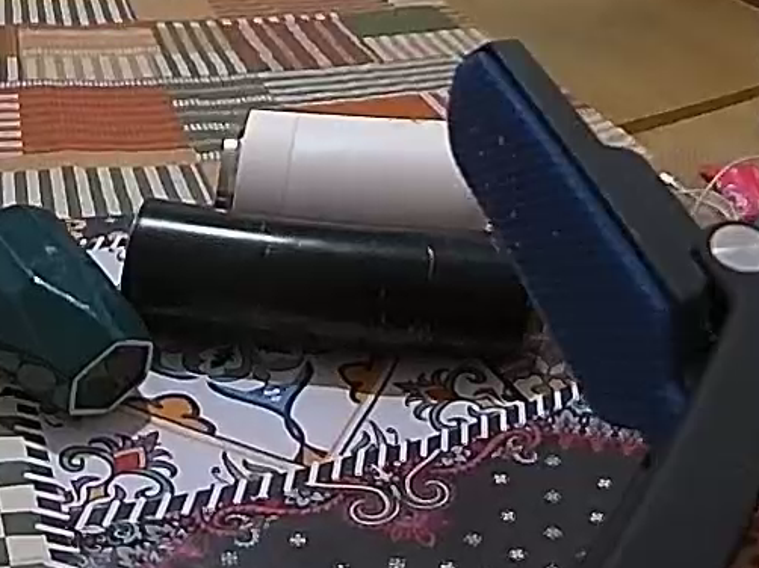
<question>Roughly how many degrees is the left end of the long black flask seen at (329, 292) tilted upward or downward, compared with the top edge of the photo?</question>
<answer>3 degrees upward.</answer>
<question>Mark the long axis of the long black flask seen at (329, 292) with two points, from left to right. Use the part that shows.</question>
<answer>(120, 273) and (538, 294)</answer>
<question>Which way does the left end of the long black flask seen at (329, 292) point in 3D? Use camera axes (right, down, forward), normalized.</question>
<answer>x=-1.00, y=-0.07, z=-0.03</answer>
